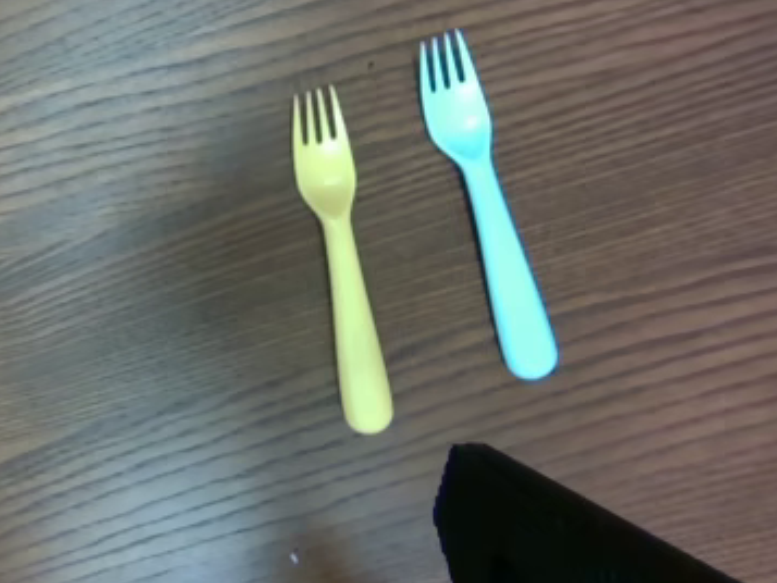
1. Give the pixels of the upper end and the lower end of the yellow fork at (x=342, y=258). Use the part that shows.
(x=311, y=91) and (x=374, y=433)
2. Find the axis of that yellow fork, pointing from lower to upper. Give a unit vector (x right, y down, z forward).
x=-0.14, y=-0.95, z=-0.26
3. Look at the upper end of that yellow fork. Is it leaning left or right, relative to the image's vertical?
left
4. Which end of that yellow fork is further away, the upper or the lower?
lower
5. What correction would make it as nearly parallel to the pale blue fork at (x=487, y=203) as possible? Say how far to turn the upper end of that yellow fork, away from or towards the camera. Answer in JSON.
{"turn": "towards", "degrees": 2}
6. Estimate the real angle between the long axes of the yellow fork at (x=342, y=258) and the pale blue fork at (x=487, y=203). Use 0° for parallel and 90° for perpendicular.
8 degrees
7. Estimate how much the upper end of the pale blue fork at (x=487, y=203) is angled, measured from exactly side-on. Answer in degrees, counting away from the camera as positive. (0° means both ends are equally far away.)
-14
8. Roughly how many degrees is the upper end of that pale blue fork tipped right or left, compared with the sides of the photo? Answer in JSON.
{"direction": "left", "degrees": 18}
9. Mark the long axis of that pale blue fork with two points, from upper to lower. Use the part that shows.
(x=433, y=38) and (x=542, y=378)
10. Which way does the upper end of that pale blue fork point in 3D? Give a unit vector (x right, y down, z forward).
x=-0.27, y=-0.91, z=-0.30
